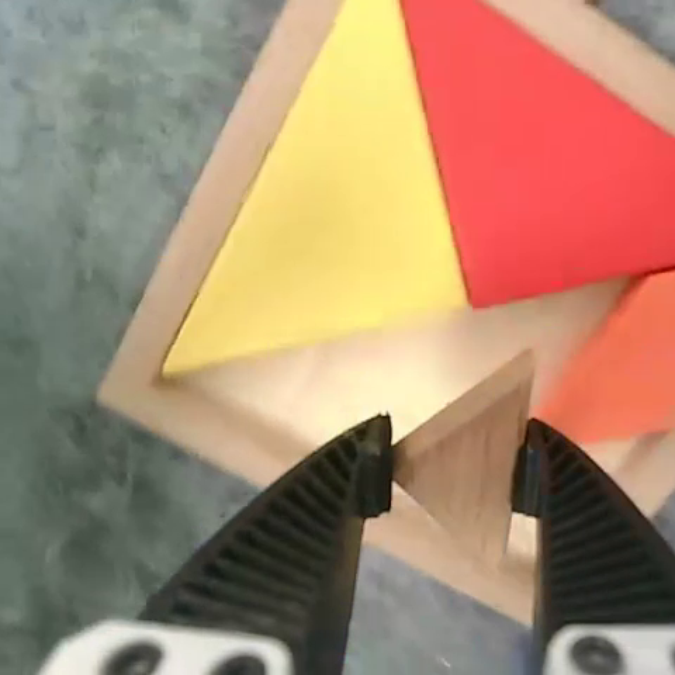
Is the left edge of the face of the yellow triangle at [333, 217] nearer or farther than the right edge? Farther
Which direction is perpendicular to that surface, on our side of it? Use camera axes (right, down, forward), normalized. [-0.20, 0.31, -0.93]
